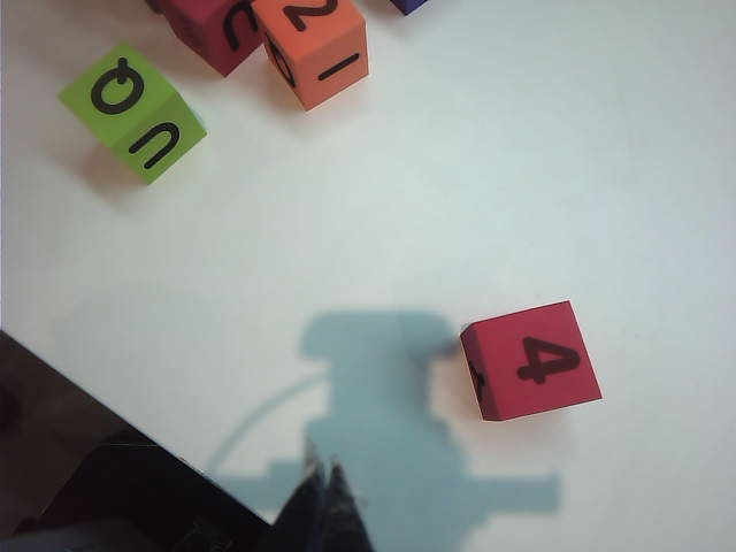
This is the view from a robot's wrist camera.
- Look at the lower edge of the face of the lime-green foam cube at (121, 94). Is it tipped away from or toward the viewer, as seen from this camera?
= toward
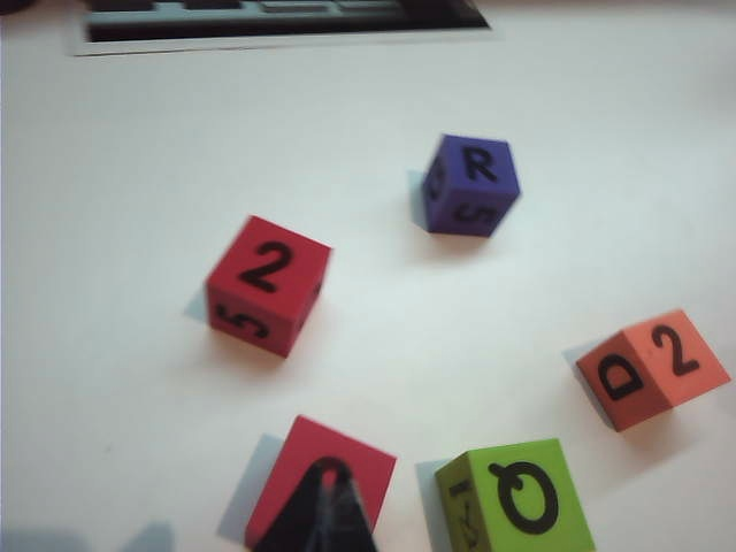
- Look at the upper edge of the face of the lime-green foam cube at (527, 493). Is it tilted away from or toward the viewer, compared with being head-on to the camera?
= away
